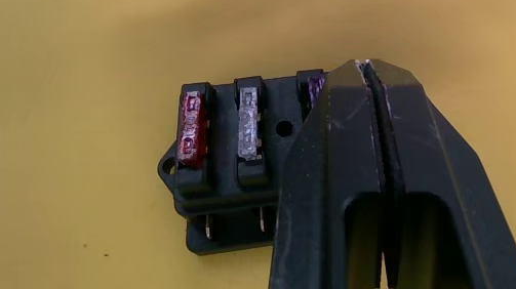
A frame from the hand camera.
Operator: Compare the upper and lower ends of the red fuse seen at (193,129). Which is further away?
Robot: Upper.
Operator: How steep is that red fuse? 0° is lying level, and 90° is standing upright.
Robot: 7 deg.
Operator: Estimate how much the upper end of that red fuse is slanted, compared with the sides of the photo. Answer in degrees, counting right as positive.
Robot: 2
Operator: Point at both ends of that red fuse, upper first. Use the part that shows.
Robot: (194,91) and (191,168)
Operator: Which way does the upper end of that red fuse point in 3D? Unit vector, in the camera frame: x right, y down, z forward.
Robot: x=-0.08, y=-0.90, z=0.44
